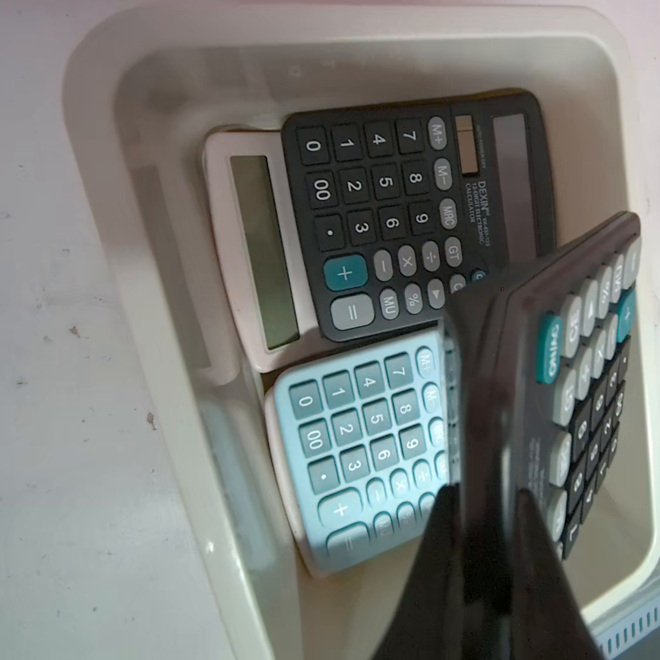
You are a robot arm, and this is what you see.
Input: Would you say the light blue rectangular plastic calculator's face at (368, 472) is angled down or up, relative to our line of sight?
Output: down
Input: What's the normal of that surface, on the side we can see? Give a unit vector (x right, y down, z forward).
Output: x=0.06, y=0.26, z=-0.96
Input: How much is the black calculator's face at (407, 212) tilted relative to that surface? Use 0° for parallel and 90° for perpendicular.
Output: 3°
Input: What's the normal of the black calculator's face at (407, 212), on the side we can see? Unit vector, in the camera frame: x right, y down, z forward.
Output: x=0.00, y=0.27, z=-0.96
